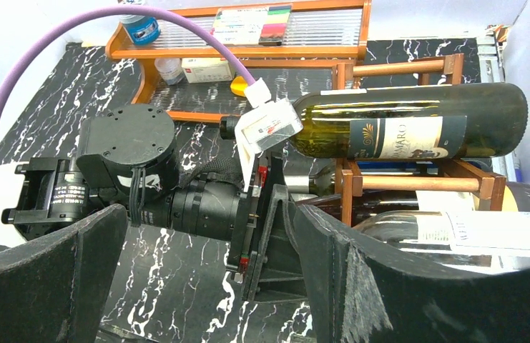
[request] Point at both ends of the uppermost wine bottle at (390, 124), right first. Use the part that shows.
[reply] (527, 117) and (290, 130)
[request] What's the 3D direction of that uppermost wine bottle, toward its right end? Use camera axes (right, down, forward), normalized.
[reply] [0.98, -0.02, -0.18]
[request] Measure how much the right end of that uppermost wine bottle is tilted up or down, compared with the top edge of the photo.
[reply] 3 degrees up
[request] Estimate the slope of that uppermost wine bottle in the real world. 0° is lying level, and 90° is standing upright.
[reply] 2 degrees
